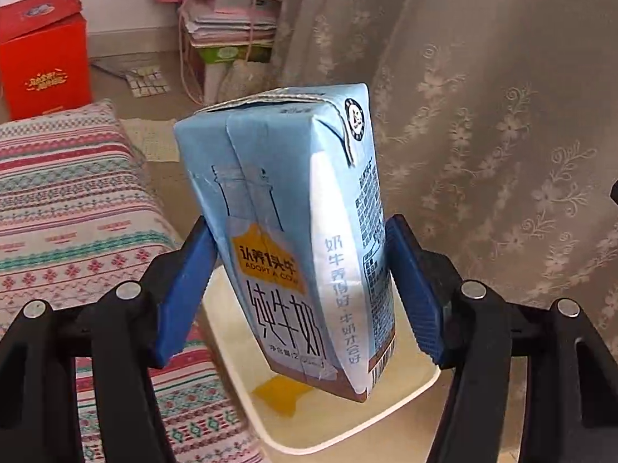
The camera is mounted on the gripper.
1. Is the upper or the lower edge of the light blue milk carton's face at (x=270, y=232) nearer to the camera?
the upper edge
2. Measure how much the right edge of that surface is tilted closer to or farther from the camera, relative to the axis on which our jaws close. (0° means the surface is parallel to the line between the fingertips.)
closer to the camera by 28 degrees
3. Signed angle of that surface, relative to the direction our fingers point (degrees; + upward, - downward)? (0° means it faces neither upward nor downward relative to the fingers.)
-4
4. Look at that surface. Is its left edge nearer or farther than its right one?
farther
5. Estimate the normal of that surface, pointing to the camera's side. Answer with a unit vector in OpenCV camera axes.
(-0.44, 0.50, -0.74)
